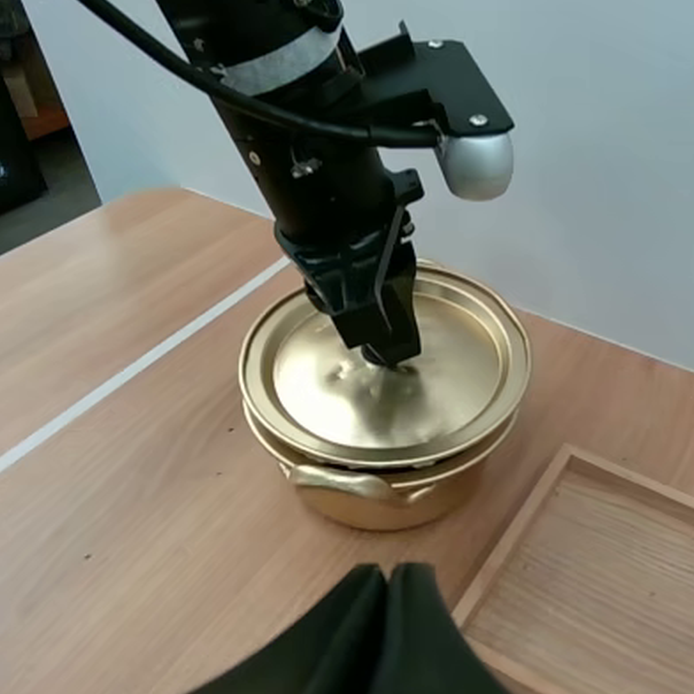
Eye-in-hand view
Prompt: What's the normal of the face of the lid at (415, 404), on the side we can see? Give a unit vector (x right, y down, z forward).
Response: [-0.09, -0.76, -0.64]

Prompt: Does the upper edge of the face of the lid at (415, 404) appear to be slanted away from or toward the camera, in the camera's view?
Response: Away

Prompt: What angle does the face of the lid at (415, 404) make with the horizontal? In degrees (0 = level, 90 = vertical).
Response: 1°

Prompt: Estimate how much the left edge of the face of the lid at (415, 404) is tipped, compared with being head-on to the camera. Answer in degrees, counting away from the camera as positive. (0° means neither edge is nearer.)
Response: 2

